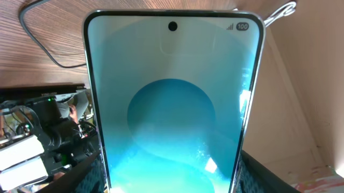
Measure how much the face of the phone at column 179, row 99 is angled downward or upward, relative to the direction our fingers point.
5 degrees up
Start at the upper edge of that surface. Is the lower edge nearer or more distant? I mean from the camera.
more distant
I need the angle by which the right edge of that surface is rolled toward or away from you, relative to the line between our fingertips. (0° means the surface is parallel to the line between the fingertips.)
2 degrees toward
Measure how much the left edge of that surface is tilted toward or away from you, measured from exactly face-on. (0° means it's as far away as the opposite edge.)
0 degrees
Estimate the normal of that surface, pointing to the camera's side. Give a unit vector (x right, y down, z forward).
(-0.03, 0.35, -0.94)
